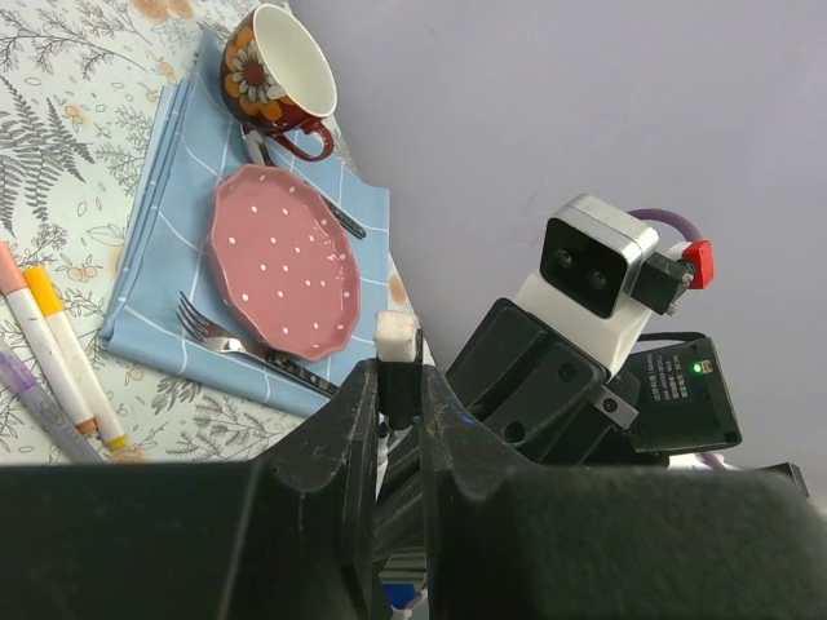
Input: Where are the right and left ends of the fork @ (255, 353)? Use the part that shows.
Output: (336, 390) and (168, 314)
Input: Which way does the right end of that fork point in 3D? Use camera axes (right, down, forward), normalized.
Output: (0.58, 0.42, 0.70)
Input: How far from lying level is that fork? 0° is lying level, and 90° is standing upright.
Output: 0°
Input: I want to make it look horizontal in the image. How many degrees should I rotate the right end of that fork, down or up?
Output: Turn it 24° up
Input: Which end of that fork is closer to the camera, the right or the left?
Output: Left
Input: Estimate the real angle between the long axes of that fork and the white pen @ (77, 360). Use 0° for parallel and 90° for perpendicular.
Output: 47°
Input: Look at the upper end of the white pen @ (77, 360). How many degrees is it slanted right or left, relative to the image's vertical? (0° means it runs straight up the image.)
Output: 27° left
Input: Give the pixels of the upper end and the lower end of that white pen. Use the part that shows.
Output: (31, 268) and (121, 447)
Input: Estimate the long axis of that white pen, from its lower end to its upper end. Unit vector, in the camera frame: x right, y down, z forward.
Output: (-0.38, -0.92, -0.12)
